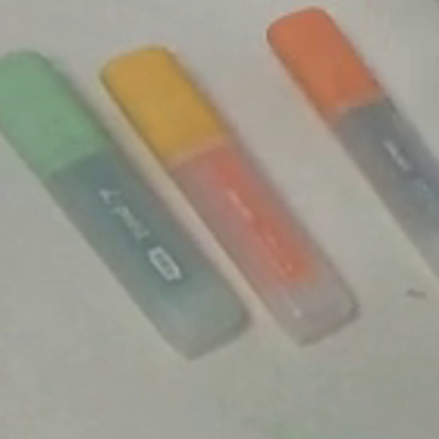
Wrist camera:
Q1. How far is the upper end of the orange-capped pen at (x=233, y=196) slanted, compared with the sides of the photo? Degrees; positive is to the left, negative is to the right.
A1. 35

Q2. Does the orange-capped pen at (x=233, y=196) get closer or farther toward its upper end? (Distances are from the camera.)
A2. Farther

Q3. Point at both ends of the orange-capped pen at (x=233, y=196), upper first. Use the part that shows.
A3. (x=131, y=51) and (x=329, y=332)

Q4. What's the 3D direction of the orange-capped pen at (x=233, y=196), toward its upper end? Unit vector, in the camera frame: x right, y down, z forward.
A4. (-0.49, -0.80, 0.34)

